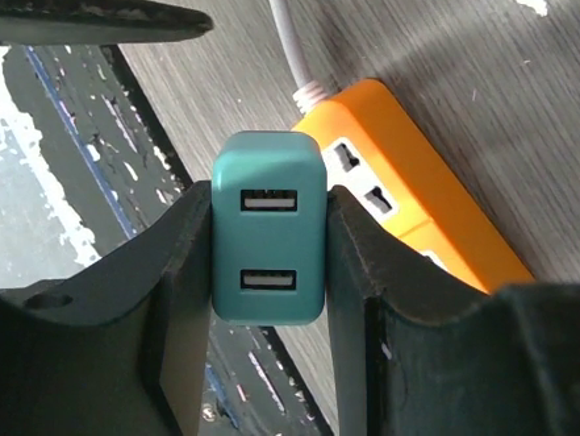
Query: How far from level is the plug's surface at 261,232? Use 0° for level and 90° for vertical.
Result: 37°.
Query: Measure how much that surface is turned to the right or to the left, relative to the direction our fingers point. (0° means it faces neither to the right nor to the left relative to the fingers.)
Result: 1° to the left.
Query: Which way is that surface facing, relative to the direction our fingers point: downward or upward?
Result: Upward.
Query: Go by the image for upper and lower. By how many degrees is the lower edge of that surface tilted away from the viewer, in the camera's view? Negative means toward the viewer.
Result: 16
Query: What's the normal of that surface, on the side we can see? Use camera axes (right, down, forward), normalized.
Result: [0.01, 0.25, -0.97]
